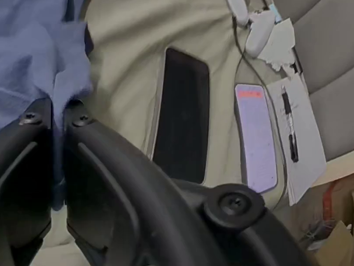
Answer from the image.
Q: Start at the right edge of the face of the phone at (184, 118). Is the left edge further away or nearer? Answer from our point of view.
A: nearer
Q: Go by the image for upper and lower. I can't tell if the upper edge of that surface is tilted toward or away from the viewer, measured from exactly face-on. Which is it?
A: away
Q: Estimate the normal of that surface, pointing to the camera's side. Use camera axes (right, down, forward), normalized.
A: [0.63, -0.20, -0.75]
